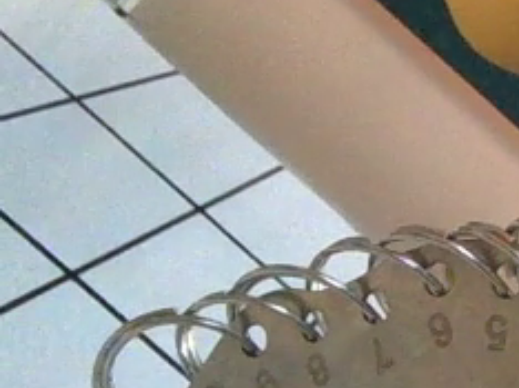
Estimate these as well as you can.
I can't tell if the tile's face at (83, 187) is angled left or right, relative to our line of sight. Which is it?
right
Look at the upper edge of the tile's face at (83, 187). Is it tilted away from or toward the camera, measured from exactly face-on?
away
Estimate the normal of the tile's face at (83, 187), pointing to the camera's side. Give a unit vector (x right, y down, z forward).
x=0.50, y=-0.66, z=-0.56
